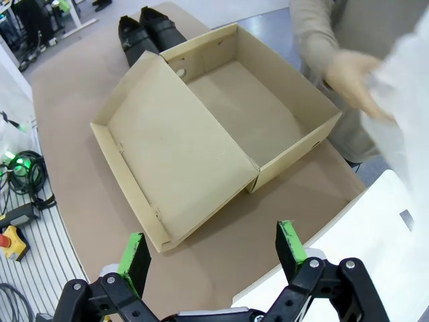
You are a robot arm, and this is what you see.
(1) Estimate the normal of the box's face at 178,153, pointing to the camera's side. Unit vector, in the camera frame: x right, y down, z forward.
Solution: (-0.51, -0.03, -0.86)
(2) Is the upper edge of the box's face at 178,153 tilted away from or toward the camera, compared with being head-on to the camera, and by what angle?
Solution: Away by 4°.
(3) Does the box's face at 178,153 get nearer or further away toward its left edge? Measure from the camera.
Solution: Further away.
